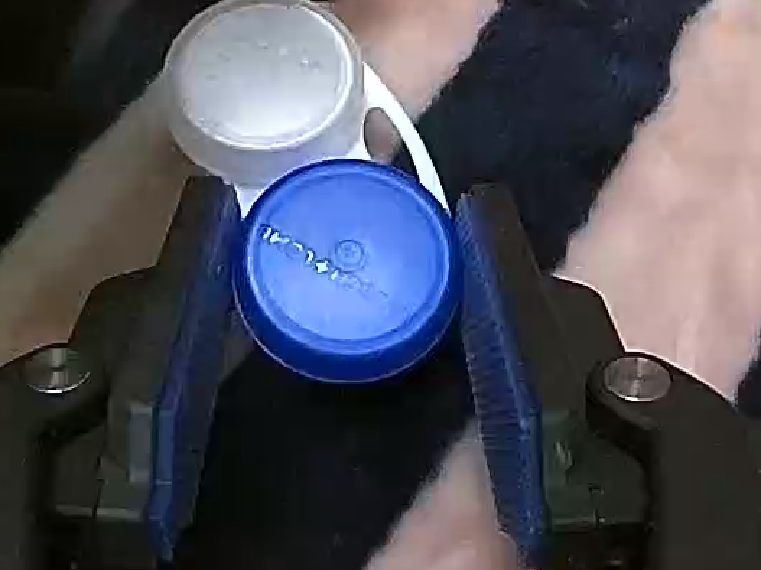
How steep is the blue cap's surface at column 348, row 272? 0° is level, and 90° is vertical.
0°
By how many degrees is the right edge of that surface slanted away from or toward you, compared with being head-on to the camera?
1° away
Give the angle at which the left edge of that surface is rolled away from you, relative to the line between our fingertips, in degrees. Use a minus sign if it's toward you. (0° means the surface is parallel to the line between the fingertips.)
1
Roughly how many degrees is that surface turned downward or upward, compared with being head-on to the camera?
17° up
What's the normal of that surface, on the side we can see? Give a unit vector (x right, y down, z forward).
[0.04, -0.27, -0.96]
